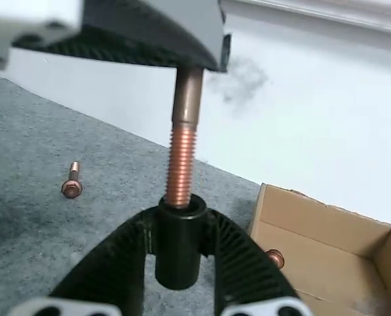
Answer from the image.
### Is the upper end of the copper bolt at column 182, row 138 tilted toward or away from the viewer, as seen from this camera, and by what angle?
Toward the viewer by 3°.

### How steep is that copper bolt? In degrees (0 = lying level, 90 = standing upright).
72°.

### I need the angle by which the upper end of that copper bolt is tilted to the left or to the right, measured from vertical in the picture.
To the right by 6°.

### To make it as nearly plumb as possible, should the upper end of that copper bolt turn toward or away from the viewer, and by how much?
Turn it toward the viewer by 17°.

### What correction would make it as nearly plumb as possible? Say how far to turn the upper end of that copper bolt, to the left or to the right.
Turn it to the right by 7°.

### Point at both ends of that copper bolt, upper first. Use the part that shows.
column 190, row 66 and column 175, row 207

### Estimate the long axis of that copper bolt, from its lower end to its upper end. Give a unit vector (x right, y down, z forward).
(0.11, -0.99, -0.10)

